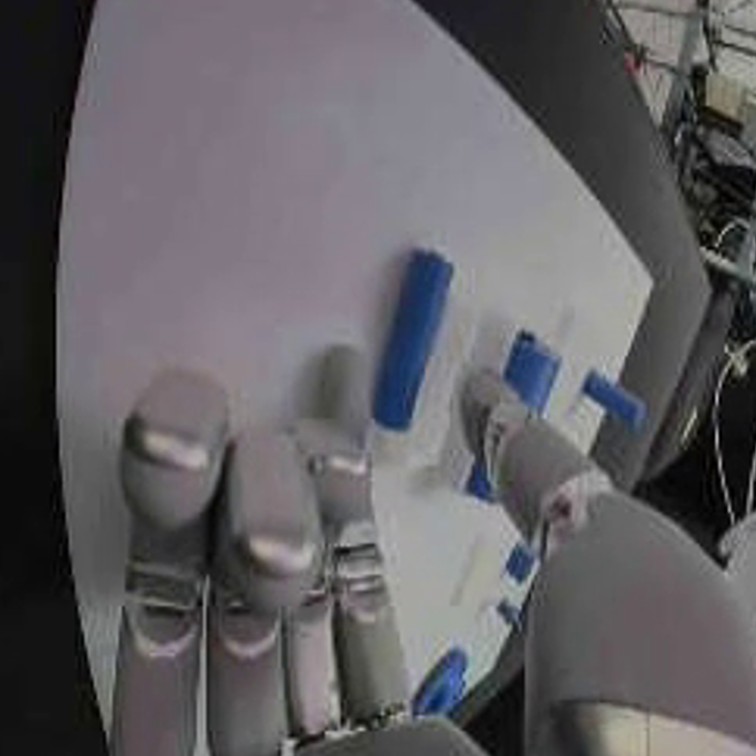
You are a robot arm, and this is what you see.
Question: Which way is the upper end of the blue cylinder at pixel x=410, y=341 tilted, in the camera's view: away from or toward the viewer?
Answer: toward the viewer

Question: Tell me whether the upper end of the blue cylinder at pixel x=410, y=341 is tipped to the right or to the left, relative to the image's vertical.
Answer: to the right

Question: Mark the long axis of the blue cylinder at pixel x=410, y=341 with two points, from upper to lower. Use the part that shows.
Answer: x=435, y=254 and x=386, y=427

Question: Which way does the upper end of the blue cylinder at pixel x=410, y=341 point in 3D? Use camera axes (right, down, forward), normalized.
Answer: [0.30, -0.93, -0.23]

